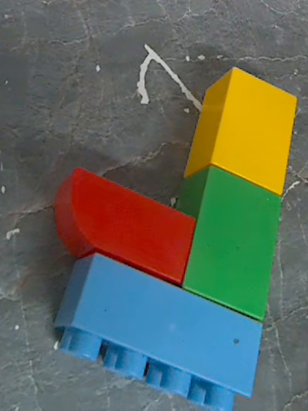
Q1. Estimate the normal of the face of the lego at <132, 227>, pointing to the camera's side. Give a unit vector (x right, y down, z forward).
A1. (0.31, -0.14, -0.94)

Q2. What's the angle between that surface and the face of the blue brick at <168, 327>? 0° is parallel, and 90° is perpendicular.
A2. 1°

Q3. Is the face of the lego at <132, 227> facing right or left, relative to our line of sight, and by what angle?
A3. right by 17°

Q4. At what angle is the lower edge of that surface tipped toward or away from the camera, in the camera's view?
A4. toward by 7°

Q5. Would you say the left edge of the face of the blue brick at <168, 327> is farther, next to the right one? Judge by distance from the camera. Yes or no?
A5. no

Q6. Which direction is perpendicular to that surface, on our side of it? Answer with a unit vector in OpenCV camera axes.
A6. (0.31, -0.12, -0.94)

